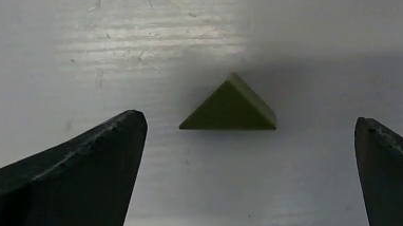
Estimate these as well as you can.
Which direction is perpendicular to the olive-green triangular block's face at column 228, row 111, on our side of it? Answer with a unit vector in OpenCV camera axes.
[-0.14, 0.22, -0.97]
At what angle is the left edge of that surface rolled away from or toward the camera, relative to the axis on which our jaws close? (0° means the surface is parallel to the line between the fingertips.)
1° toward.
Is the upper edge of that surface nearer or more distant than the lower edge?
Nearer.
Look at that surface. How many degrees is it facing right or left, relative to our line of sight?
4° left.
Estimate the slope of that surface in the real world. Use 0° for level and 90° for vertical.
1°.
